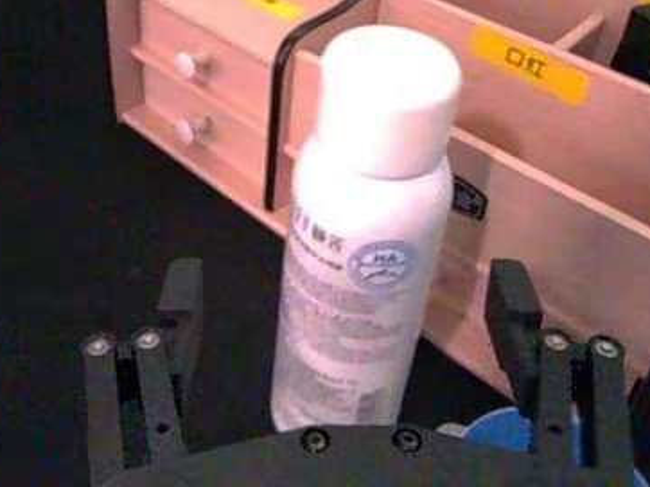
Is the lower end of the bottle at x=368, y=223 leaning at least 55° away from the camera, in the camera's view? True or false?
False
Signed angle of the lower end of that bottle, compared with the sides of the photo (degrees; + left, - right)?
10
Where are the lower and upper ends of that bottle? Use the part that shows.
x=330, y=443 and x=401, y=27
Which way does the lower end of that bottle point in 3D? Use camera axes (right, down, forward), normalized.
(-0.11, 0.76, 0.64)
